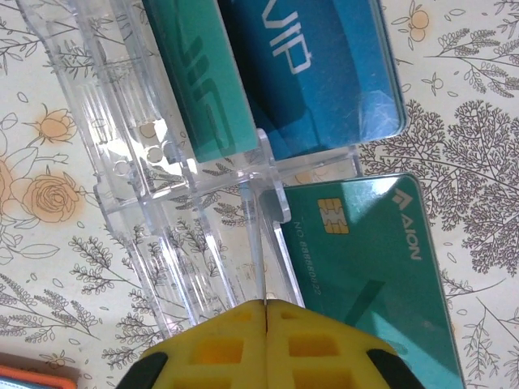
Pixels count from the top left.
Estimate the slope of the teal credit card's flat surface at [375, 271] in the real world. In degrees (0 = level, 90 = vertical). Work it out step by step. Normal (right, down, forward): [-0.72, 0.33, -0.61]
Up: [0.09, 0.15, -0.99]
Result: 54°.
